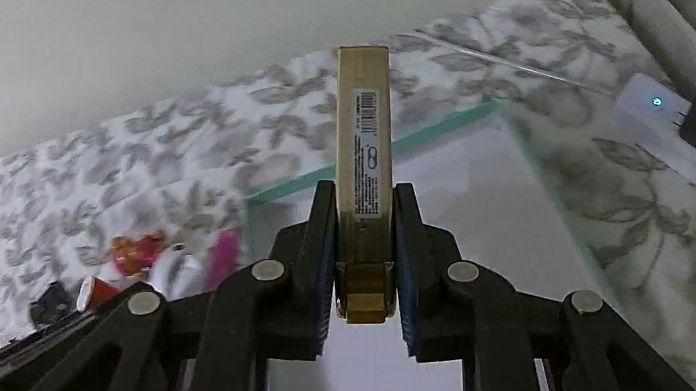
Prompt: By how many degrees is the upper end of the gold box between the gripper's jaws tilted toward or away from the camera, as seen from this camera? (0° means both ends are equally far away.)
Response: 12° away

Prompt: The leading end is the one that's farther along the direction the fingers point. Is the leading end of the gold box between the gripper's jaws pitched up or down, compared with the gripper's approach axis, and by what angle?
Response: 51° up

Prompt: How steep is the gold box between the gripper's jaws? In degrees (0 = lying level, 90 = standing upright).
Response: 19°

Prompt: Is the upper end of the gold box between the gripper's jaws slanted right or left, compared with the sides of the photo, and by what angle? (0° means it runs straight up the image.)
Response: 1° left

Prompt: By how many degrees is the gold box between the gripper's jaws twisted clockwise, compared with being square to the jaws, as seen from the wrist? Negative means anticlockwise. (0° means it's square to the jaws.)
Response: -1

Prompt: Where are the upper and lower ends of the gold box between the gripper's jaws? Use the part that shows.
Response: (364,45) and (367,324)

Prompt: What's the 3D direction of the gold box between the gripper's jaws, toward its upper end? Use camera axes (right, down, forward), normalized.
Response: [0.00, -0.99, 0.15]

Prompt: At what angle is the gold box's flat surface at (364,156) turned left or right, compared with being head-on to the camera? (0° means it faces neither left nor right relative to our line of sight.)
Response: 1° left

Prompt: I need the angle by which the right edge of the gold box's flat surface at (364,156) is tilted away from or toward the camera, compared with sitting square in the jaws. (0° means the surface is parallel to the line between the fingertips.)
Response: 2° toward

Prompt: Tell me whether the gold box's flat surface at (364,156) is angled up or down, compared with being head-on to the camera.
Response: Up

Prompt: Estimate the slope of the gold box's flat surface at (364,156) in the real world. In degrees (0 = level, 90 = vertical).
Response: 24°

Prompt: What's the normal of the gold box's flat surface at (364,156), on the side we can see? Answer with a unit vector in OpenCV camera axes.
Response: [-0.06, -0.17, -0.98]

